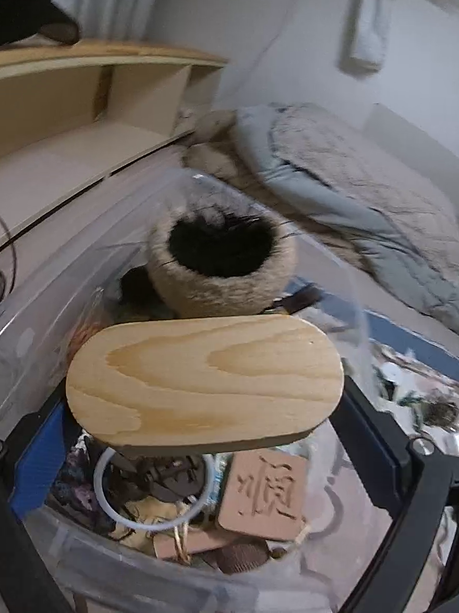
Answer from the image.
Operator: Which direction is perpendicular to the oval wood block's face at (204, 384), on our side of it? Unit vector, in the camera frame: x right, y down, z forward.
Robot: x=0.07, y=-0.53, z=-0.85
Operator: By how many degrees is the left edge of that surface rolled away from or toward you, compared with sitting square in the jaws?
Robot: 1° away from me
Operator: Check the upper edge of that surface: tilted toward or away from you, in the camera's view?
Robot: Away from me
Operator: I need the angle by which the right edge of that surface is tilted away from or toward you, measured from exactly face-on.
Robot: 0°
